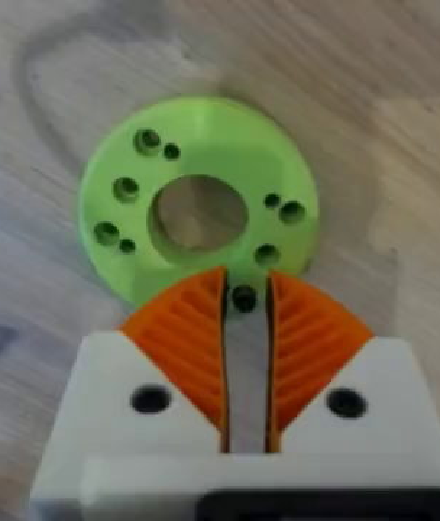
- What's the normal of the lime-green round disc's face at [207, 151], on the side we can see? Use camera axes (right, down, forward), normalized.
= x=0.02, y=0.43, z=-0.90
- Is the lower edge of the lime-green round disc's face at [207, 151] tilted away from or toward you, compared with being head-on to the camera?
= Away from me.
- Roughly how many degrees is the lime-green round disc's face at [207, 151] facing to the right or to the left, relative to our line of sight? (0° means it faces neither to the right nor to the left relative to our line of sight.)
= 0°.
